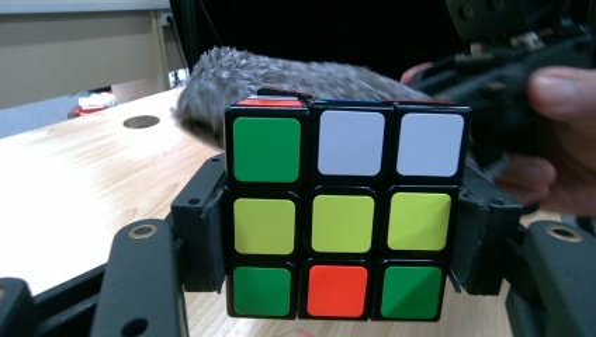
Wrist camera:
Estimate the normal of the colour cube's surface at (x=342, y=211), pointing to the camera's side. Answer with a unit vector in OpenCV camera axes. (-0.05, 0.20, -0.98)
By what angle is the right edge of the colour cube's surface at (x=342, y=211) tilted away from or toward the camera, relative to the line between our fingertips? 3 degrees toward the camera.
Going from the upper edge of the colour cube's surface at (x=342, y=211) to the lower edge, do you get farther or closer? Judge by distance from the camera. Farther.
